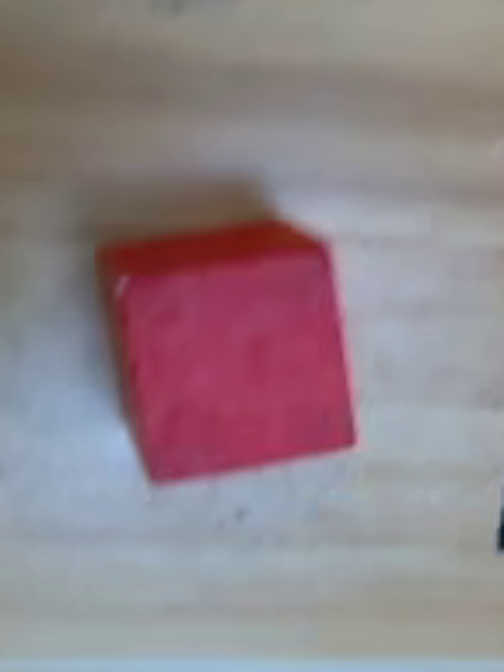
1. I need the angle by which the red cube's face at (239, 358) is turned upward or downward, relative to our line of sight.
14° downward
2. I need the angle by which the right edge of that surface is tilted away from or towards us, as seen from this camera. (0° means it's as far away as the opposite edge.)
10° away from us
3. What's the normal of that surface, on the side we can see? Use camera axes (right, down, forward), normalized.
x=0.18, y=0.22, z=-0.96
